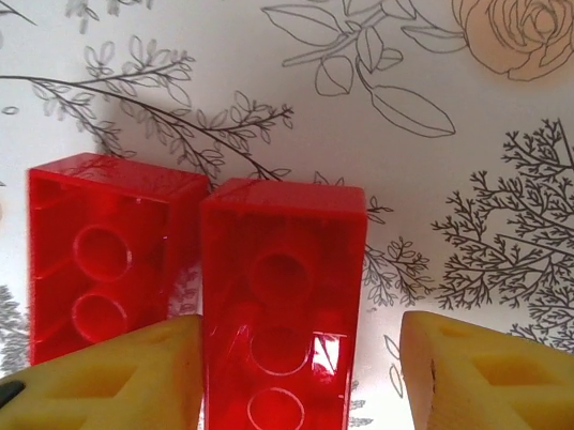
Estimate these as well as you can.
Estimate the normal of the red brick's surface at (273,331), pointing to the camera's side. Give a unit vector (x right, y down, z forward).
[-0.11, 0.30, -0.95]
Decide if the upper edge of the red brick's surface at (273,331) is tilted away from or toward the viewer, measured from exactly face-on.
Toward
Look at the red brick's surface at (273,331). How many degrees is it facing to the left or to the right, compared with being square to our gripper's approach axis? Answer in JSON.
{"direction": "left", "degrees": 5}
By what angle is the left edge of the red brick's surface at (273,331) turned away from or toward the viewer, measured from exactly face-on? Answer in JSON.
{"direction": "away", "degrees": 9}
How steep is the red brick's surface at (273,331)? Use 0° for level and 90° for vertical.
3°
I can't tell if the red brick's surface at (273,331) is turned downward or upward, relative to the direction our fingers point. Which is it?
Up
